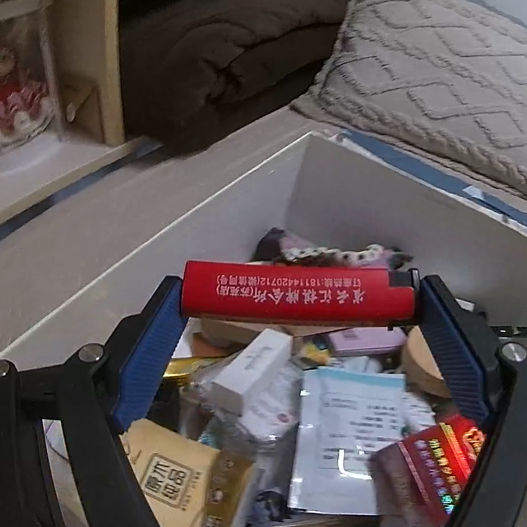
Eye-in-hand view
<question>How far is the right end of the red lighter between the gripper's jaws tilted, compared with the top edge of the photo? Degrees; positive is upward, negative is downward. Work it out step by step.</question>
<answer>Ends: right (x=422, y=297); left (x=180, y=287)
Result: -2</answer>
